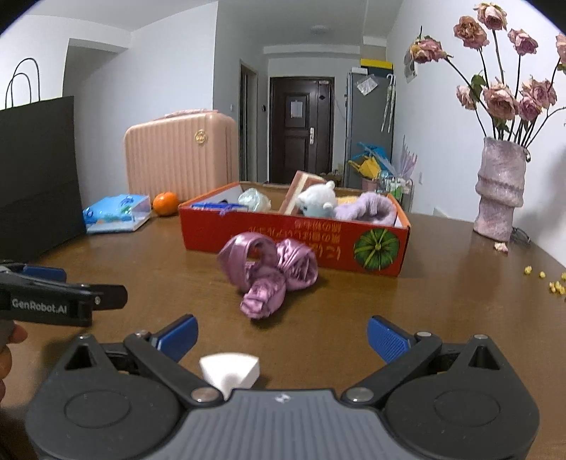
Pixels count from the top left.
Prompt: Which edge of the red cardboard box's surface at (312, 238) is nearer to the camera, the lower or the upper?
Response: Upper

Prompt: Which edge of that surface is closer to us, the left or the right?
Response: Right

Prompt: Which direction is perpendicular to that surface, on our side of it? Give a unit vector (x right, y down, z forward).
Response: (-0.26, 0.38, -0.89)

